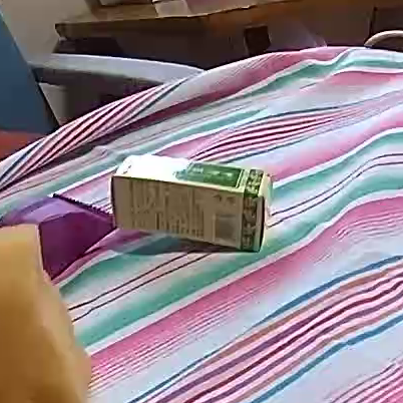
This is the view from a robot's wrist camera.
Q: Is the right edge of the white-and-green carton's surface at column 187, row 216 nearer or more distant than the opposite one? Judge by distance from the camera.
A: Nearer.
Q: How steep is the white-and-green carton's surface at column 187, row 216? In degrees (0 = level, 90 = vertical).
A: 86 deg.
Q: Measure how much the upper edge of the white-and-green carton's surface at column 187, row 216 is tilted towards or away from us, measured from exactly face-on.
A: Towards us by 22 deg.
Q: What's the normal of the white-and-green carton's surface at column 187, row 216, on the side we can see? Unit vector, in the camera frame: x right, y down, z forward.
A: x=-0.22, y=0.34, z=-0.91
